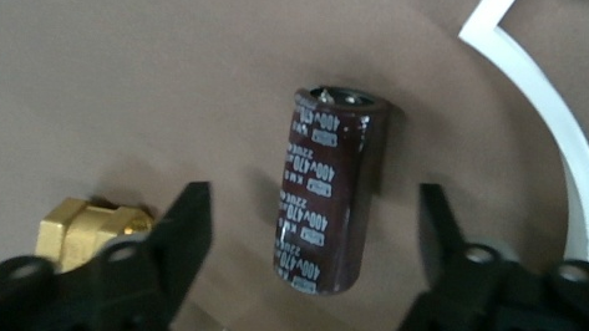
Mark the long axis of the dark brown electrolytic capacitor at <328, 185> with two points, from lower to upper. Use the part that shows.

<311, 293> and <343, 88>

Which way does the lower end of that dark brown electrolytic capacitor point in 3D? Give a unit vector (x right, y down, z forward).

x=-0.13, y=0.92, z=0.37

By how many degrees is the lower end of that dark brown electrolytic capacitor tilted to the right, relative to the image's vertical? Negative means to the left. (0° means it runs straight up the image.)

-9

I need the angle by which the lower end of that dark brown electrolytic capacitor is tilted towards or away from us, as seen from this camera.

away by 24 deg

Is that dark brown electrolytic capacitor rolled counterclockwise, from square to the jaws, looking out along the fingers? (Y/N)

N

